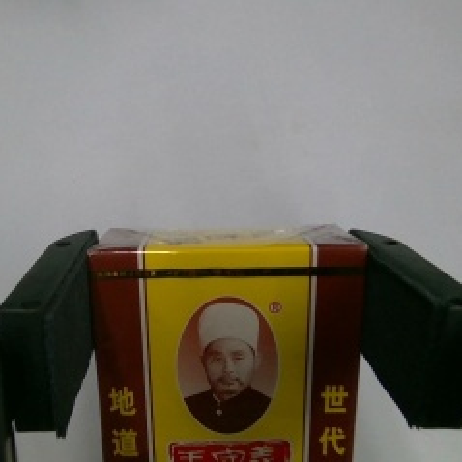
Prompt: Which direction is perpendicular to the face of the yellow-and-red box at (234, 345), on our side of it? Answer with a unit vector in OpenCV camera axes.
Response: [0.12, 0.21, -0.97]

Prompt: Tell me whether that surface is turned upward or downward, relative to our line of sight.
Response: down

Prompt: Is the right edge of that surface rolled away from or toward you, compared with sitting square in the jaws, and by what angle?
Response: 0°

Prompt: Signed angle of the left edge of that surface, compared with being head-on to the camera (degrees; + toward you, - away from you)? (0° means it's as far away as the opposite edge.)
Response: 8

